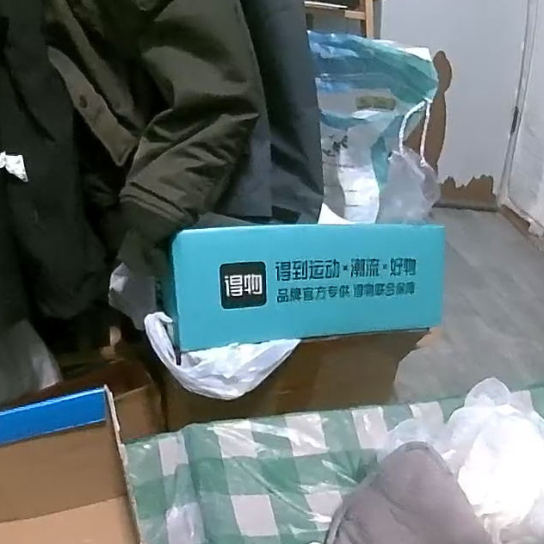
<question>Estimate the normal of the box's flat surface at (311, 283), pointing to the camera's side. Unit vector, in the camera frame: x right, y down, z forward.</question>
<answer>(0.33, 0.18, -0.93)</answer>
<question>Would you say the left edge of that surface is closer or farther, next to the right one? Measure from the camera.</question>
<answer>Closer.</answer>
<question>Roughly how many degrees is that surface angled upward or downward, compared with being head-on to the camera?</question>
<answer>13° down.</answer>
